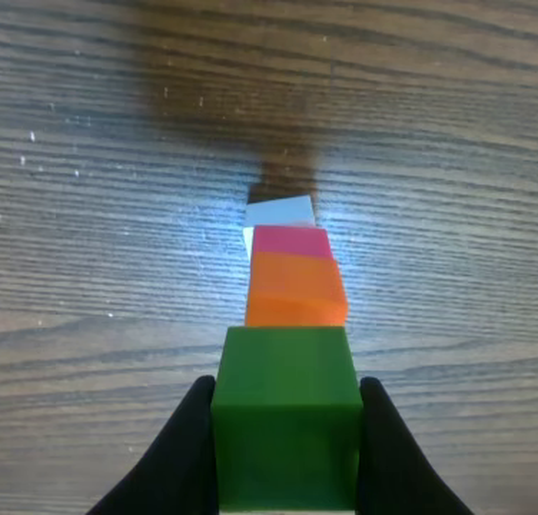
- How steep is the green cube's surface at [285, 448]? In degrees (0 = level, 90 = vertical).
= 15°
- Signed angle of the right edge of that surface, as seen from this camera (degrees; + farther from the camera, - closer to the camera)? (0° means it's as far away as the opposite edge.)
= 0
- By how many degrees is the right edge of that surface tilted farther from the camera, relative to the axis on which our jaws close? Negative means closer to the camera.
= 1
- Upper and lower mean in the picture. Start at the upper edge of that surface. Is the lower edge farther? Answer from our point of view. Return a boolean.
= true
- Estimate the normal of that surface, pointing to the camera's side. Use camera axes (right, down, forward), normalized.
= (-0.03, 0.17, -0.98)
